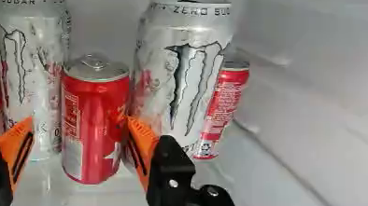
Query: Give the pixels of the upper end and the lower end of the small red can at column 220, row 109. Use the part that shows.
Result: column 241, row 56 and column 201, row 160
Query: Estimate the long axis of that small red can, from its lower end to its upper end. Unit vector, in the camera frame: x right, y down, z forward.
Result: x=0.26, y=-0.89, z=-0.38
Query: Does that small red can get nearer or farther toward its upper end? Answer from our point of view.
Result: nearer
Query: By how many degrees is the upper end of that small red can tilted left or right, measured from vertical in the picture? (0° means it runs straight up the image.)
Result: right by 21°
